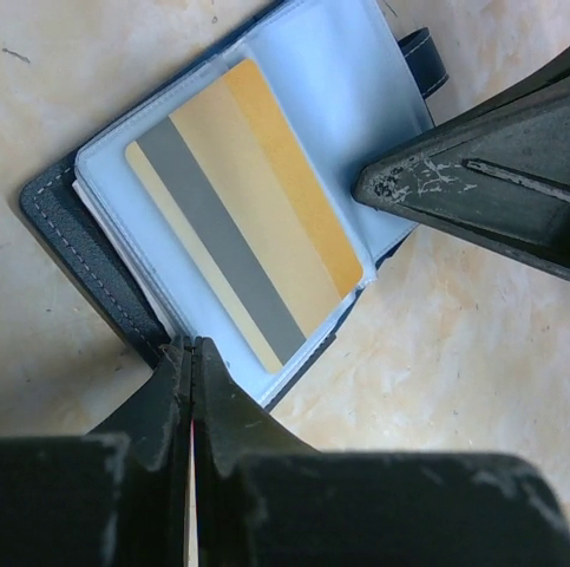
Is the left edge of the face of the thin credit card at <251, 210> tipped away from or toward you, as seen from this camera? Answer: Toward me
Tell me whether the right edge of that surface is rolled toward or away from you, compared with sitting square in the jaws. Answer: Away from me
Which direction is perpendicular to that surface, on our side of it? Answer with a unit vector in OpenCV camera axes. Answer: [0.63, 0.04, -0.77]
